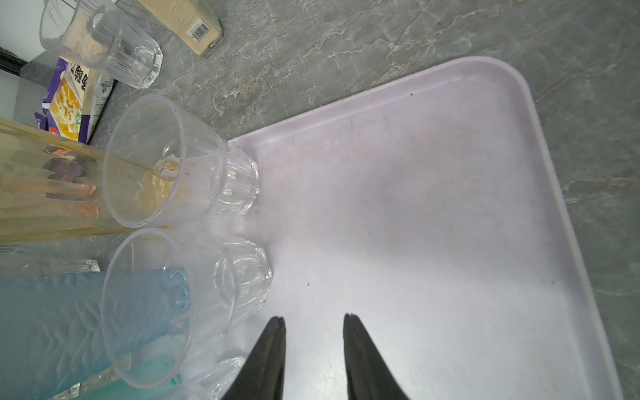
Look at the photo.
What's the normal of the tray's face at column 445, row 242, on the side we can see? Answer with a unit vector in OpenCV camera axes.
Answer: [-0.36, -0.12, -0.93]
